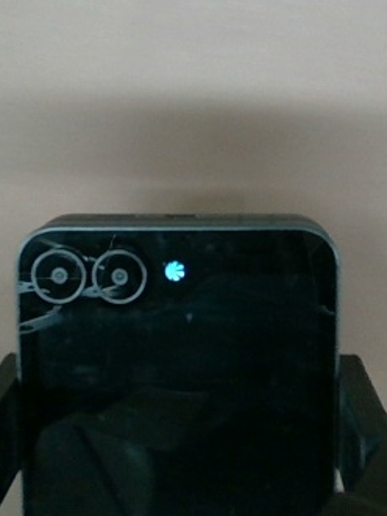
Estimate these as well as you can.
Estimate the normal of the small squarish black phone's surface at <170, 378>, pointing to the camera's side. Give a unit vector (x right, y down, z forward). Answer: [-0.03, 0.23, -0.97]
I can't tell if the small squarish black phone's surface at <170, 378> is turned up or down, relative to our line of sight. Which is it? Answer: down
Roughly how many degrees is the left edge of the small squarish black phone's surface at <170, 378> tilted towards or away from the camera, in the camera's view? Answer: away from the camera by 4 degrees
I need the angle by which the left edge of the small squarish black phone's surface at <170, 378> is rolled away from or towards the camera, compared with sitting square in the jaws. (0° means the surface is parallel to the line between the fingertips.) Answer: towards the camera by 1 degree
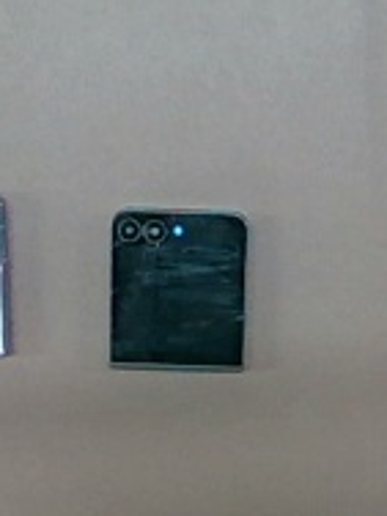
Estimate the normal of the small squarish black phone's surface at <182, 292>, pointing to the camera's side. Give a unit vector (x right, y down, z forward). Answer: [-0.04, 0.12, -0.99]
